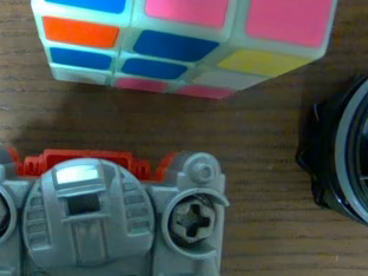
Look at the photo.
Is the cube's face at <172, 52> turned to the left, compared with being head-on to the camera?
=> yes
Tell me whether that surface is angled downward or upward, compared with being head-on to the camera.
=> downward
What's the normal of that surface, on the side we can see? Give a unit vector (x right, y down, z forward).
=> (-0.14, 0.98, -0.10)
